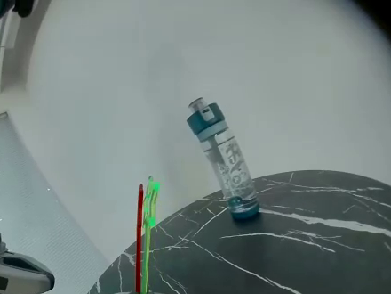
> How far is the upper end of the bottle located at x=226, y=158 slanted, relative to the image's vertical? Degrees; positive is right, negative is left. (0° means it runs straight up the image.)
-24
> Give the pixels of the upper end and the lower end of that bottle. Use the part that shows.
x=194, y=100 and x=247, y=218
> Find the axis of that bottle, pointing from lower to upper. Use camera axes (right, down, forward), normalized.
(-0.48, -0.88, 0.01)
